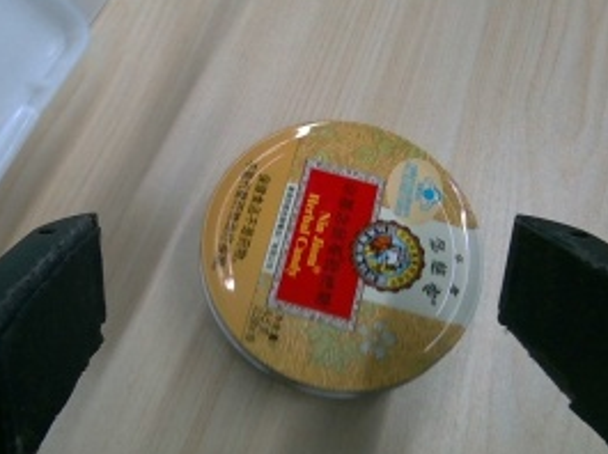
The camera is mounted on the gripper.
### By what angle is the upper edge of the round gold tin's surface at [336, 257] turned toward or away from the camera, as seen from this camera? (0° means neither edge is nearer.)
Away from the camera by 17 degrees

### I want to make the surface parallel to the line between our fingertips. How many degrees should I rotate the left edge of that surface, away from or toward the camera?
Turn it away from the camera by 1 degree

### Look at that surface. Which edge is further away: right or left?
The right edge

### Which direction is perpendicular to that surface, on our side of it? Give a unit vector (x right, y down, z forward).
x=0.10, y=-0.34, z=-0.94

